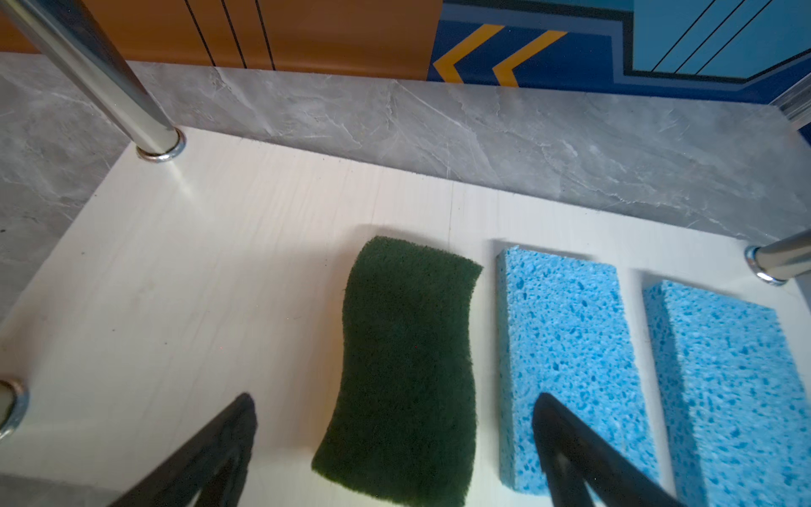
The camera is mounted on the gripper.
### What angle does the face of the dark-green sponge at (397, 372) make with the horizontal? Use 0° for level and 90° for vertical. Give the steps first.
Normal (right, down, forward): x=0.12, y=-0.40, z=-0.91
Up: x=0.14, y=-0.42, z=-0.90
Result: 2 deg

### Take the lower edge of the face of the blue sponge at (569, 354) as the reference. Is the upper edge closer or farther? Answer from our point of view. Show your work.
Normal (right, down, forward): x=0.13, y=-0.42, z=-0.90
Result: Farther

